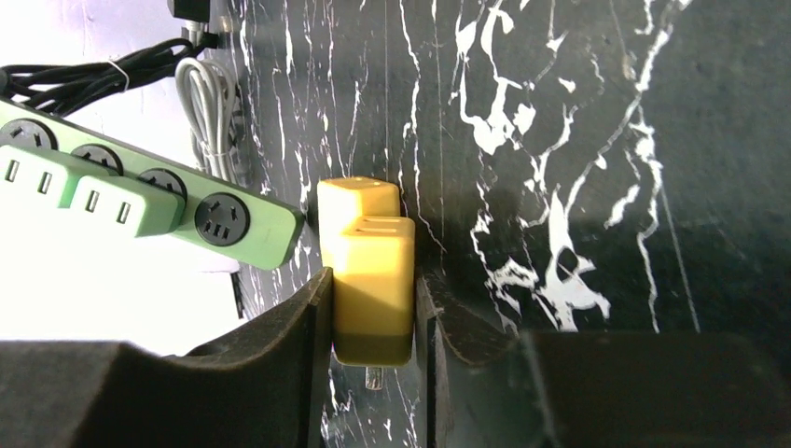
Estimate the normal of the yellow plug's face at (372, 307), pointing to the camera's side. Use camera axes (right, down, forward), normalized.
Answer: (0.01, 0.15, -0.99)
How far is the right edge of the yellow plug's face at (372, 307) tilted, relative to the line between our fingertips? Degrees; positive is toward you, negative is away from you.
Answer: 0
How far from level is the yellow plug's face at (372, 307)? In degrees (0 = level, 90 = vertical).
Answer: 60 deg
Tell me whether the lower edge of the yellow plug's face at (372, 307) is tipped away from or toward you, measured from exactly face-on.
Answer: away from me
